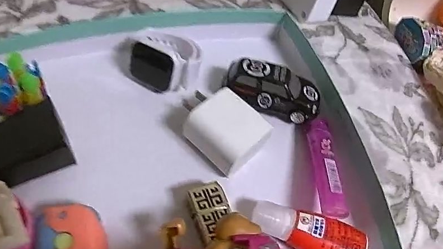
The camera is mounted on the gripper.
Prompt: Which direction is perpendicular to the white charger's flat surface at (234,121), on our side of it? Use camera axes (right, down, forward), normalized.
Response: (0.17, -0.56, -0.81)

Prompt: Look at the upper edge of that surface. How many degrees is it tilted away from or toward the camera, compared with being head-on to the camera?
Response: Away from the camera by 35°

